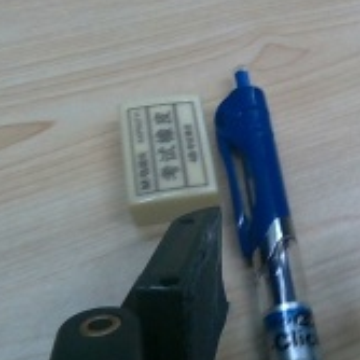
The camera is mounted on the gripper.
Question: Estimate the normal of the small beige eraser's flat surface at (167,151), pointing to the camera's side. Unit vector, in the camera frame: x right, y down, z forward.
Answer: x=-0.09, y=-0.52, z=-0.85

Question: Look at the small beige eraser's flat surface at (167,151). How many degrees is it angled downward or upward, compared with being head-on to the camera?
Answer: up by 35°

